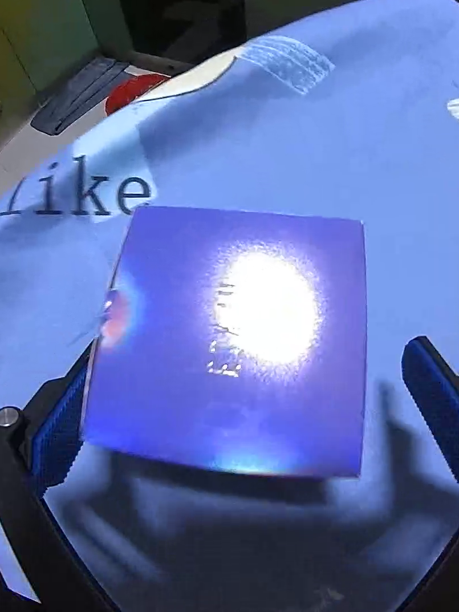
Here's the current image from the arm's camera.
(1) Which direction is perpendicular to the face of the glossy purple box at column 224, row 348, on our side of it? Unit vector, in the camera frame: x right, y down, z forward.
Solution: x=-0.07, y=-0.29, z=-0.95
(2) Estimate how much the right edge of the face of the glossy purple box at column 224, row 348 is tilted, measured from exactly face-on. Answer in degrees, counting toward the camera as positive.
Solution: 5
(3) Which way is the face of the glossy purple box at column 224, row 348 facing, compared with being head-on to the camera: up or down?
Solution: up
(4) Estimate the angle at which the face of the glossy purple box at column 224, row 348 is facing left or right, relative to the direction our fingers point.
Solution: 2 degrees left
